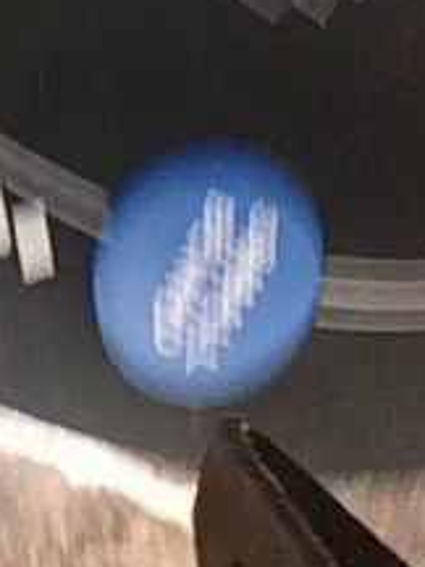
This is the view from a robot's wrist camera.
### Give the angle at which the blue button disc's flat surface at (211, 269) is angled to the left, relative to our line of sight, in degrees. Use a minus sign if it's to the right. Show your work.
Normal (right, down, forward): (0.20, 0.33, -0.92)
Result: -12

